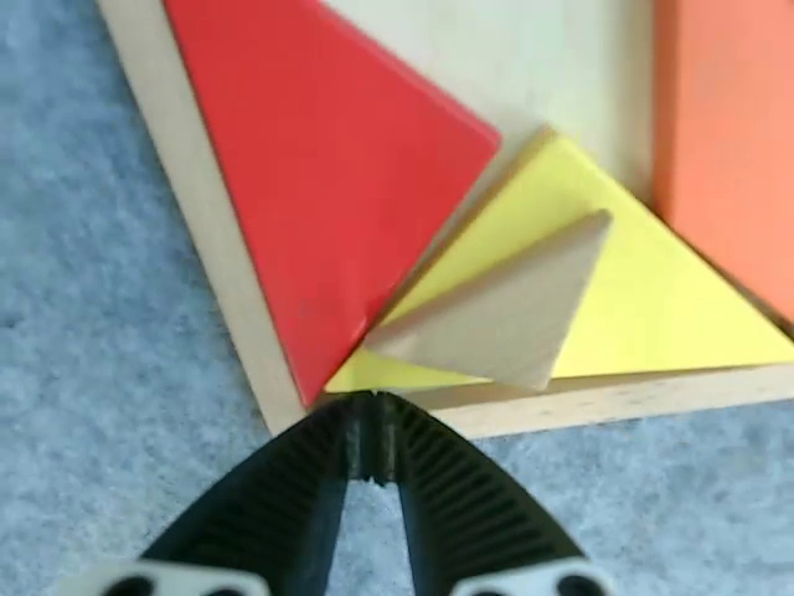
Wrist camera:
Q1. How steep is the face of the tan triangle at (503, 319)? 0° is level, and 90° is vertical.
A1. 1 degree

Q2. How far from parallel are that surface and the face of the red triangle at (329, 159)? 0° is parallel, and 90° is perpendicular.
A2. 1 degree

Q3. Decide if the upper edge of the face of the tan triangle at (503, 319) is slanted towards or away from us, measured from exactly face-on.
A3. towards us

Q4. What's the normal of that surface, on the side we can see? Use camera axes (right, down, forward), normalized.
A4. x=-0.04, y=0.44, z=-0.90

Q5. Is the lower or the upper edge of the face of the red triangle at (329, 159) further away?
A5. the lower edge

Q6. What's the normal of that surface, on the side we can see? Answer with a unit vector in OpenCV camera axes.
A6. x=-0.06, y=0.43, z=-0.90

